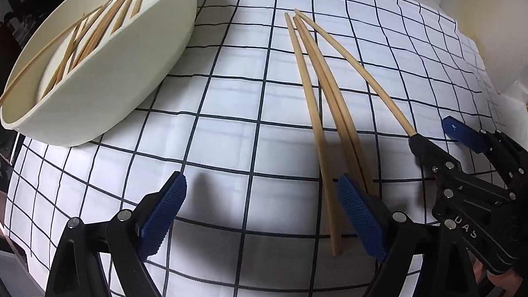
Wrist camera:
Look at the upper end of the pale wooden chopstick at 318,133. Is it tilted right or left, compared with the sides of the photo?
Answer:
left
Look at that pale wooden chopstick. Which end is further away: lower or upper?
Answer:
the upper end
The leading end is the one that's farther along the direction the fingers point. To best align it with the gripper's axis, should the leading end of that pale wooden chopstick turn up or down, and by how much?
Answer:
turn it down by 47 deg
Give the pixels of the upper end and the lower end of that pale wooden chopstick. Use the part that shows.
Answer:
285,12 and 337,255
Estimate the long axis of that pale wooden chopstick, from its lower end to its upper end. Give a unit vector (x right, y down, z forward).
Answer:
(-0.09, -0.94, 0.33)
